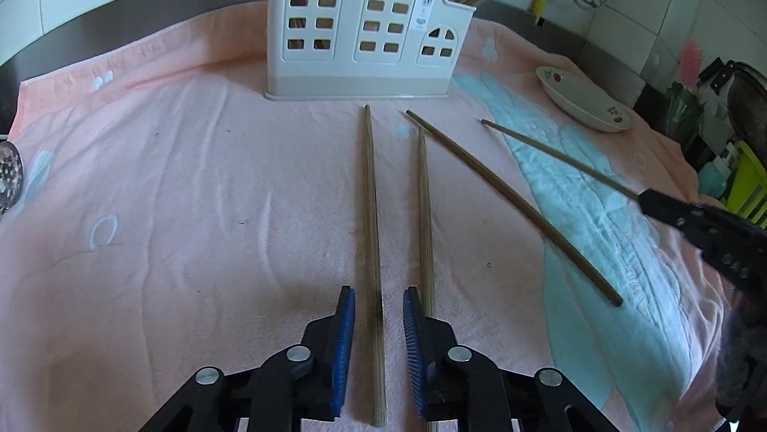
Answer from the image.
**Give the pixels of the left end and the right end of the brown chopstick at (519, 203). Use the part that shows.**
(405, 112) and (620, 305)

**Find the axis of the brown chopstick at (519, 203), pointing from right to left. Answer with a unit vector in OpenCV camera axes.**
[-0.63, -0.66, 0.42]

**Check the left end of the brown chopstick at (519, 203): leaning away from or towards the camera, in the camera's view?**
away

